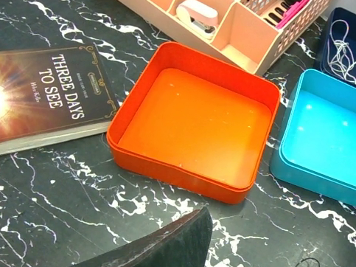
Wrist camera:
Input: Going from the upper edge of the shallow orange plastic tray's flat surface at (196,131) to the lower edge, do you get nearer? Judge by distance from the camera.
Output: yes
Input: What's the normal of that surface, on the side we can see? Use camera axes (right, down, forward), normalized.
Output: [0.02, -0.50, -0.87]
